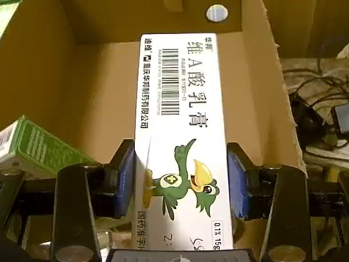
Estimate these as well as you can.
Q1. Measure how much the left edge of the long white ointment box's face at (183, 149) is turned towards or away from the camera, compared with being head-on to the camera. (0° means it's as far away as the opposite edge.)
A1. away by 2 degrees

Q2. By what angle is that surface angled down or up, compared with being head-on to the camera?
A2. up by 23 degrees

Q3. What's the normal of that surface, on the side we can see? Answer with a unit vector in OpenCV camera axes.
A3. (-0.05, -0.44, -0.90)

